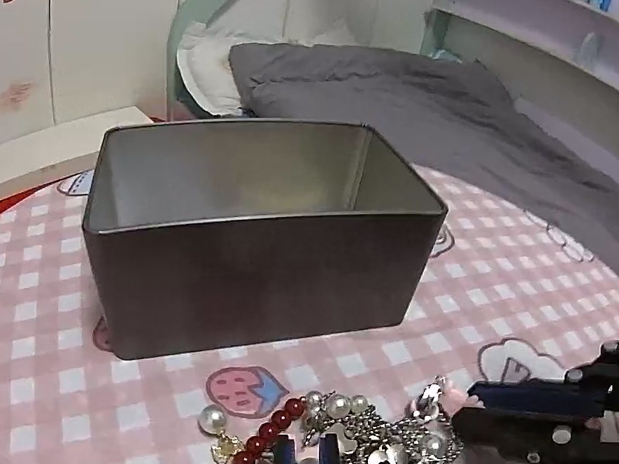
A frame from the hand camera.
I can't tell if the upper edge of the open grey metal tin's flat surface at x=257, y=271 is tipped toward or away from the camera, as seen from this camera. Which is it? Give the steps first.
Normal (right, down, forward): [0.28, 0.58, -0.76]
Result: Toward
